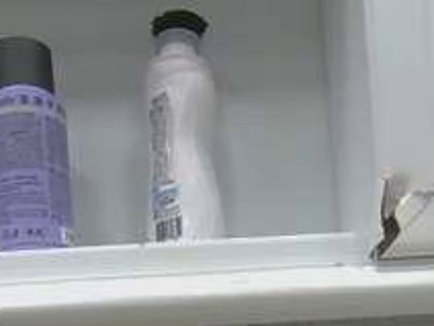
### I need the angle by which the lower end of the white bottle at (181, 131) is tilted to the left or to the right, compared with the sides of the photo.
right by 4 degrees

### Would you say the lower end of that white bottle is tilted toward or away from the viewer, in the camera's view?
toward

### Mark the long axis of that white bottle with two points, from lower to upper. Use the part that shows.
(188, 239) and (173, 11)

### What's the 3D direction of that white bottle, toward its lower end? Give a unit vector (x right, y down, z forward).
x=0.07, y=0.90, z=-0.43

